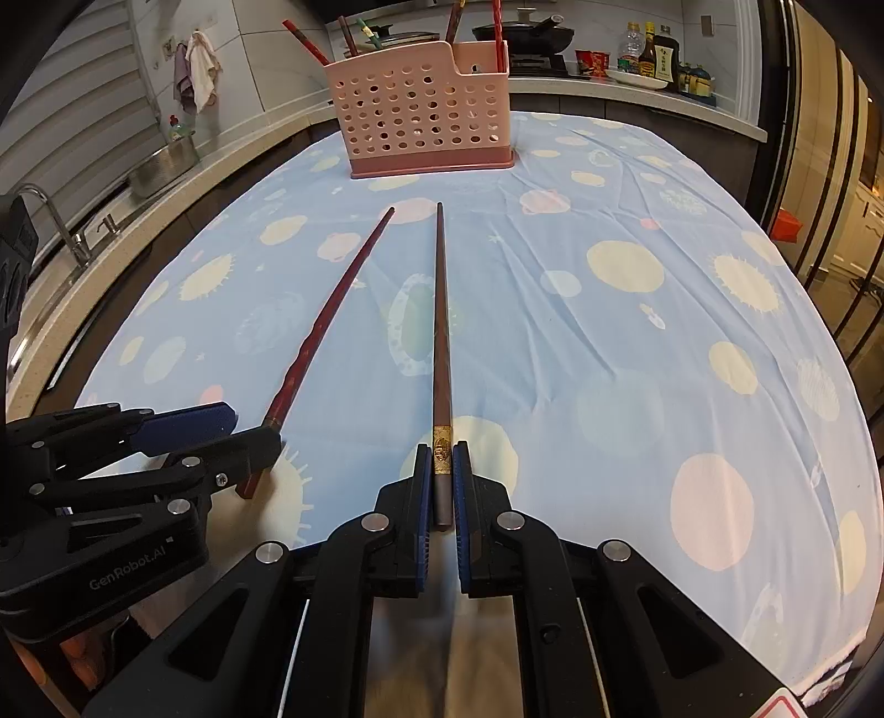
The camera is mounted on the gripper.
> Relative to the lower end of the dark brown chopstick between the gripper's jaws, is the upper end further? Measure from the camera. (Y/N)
Y
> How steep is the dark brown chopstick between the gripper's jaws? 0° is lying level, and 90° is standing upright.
2 degrees
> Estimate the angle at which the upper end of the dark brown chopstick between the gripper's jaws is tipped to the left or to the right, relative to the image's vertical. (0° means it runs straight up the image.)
0 degrees
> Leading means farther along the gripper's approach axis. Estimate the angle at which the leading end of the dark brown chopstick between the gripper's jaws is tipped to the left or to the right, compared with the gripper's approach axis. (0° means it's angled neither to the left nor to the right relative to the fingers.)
To the left by 1 degree
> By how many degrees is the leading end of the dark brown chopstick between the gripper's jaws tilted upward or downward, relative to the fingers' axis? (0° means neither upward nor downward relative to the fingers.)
Upward by 36 degrees
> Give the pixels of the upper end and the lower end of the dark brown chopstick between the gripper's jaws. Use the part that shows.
(440, 202) and (442, 529)
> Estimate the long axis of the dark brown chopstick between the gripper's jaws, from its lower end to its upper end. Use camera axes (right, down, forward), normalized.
(-0.01, -0.75, 0.66)
